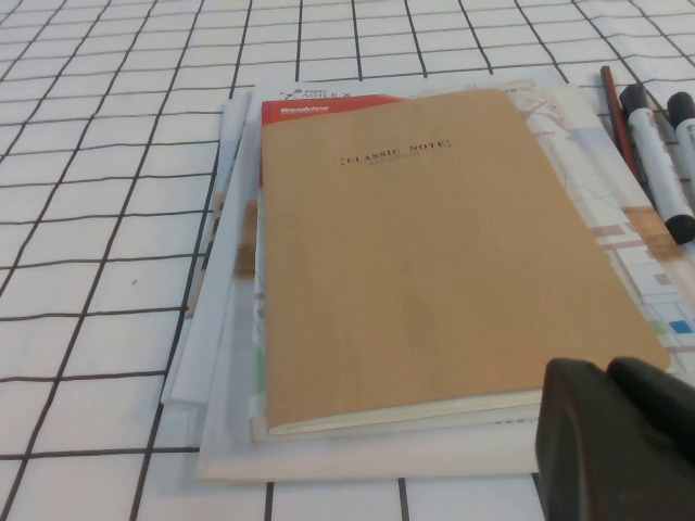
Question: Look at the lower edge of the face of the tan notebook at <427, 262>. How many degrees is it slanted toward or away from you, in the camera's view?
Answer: Toward me by 47 degrees

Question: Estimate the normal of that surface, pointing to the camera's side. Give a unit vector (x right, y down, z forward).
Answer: [-0.09, -0.73, -0.67]

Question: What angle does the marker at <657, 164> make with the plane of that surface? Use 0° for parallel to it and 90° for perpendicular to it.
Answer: 2 degrees

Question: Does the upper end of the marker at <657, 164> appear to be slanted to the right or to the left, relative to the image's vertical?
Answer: To the left

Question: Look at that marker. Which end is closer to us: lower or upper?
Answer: The lower end

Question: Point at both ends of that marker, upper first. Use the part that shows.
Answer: <629, 86> and <685, 243>

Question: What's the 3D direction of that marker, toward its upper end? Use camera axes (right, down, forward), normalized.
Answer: [0.14, -0.65, 0.74]

